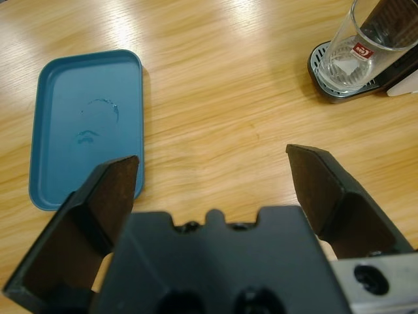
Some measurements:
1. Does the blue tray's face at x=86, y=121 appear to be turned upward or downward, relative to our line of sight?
Upward.
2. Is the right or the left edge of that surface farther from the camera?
The left edge.
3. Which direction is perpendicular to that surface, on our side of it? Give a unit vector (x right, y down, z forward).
x=-0.09, y=-0.20, z=-0.98
